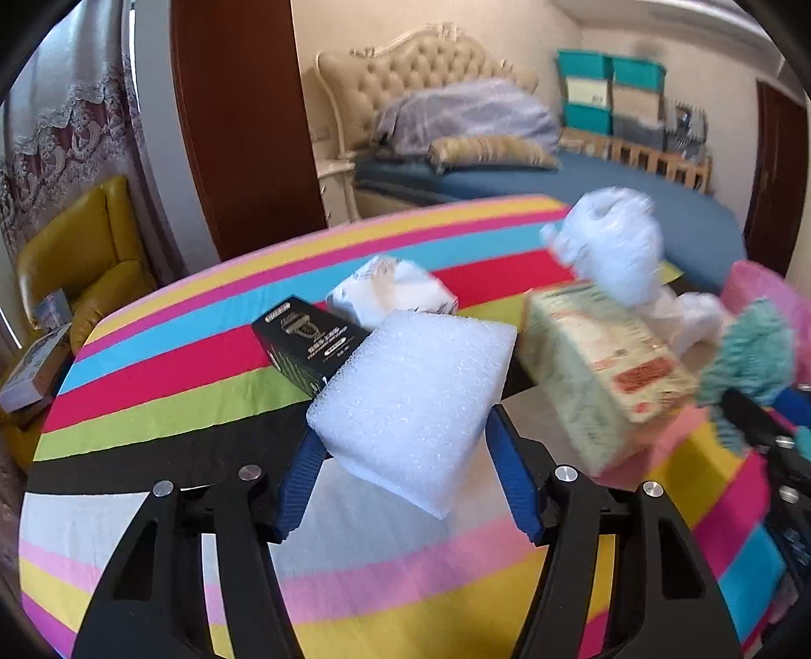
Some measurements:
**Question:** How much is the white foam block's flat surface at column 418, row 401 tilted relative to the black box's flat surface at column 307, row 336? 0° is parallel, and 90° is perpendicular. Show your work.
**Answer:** Normal (right, down, forward): [-0.05, -0.63, -0.77]
Other normal: [-0.13, -0.74, -0.66]
Result: 10°

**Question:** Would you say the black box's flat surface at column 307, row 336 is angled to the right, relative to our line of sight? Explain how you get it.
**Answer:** Normal (right, down, forward): [-0.13, -0.74, -0.66]
Result: No

